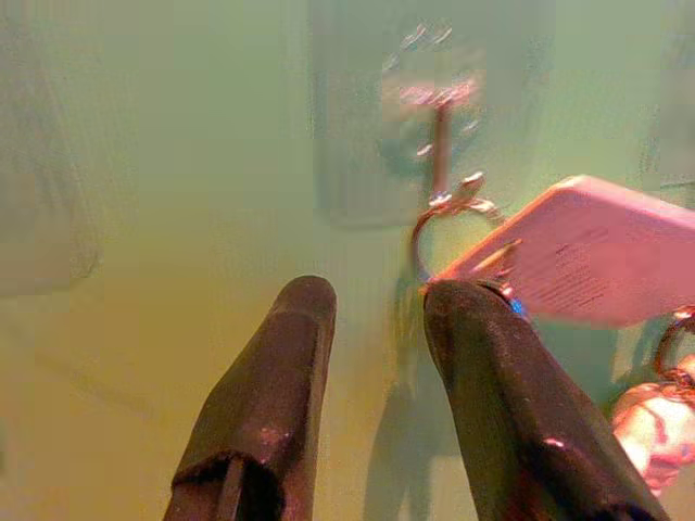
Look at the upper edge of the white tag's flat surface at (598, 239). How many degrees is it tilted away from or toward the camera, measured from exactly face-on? toward the camera by 48 degrees
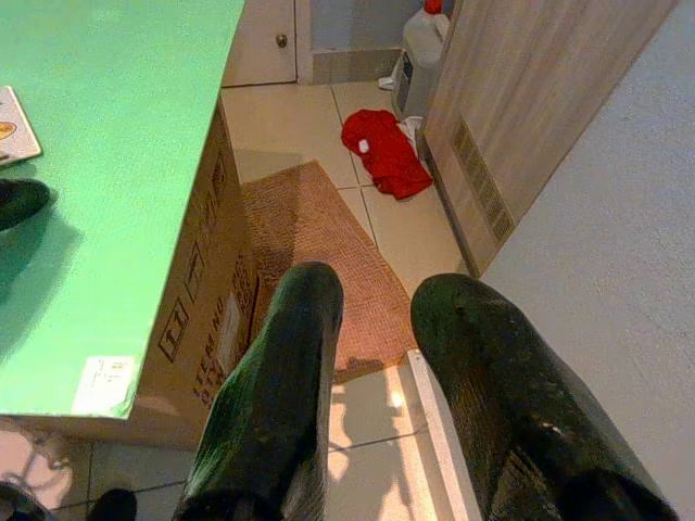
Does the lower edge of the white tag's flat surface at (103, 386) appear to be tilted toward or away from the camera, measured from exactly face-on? toward the camera
